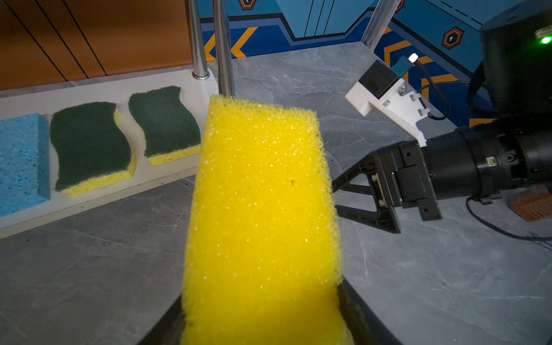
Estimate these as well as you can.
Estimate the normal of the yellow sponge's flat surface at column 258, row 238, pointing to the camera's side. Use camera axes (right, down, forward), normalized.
x=0.21, y=-0.48, z=-0.85
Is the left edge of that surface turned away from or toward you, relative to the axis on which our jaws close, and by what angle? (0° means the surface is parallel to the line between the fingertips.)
Toward by 10 deg
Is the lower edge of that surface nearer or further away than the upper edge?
Nearer
